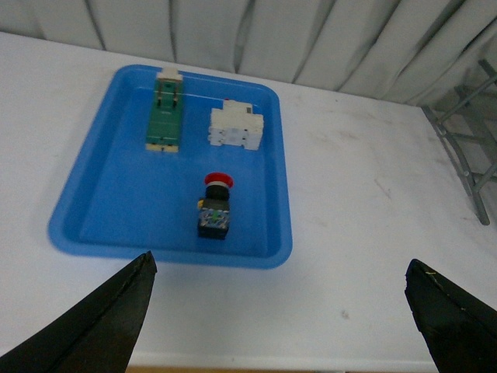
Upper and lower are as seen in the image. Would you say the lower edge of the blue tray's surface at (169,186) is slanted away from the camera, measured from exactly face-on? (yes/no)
No.
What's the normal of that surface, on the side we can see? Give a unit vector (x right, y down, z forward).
(0.18, -0.58, -0.80)
